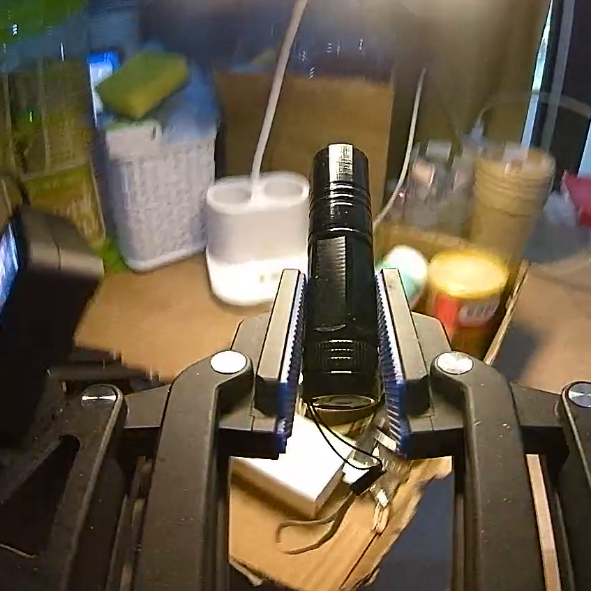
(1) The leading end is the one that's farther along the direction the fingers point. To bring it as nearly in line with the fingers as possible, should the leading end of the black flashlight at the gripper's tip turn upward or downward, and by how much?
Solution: Turn it downward by 34°
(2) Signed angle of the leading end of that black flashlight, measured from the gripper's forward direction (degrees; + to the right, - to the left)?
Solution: 0
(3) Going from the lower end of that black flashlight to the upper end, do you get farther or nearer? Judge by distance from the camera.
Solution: Farther
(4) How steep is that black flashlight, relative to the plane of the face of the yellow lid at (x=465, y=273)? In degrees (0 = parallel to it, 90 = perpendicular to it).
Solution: 25°
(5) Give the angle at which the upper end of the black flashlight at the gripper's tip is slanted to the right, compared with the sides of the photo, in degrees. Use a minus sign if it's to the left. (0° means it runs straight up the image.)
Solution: 0
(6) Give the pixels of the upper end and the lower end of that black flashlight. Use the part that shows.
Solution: (x=340, y=144) and (x=340, y=410)
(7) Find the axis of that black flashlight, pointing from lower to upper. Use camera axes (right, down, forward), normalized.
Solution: [0.06, -0.91, 0.40]
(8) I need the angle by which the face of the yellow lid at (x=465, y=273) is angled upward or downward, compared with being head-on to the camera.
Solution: Upward by 52°
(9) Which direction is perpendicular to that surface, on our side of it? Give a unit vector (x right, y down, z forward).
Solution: [-0.08, -0.75, -0.65]
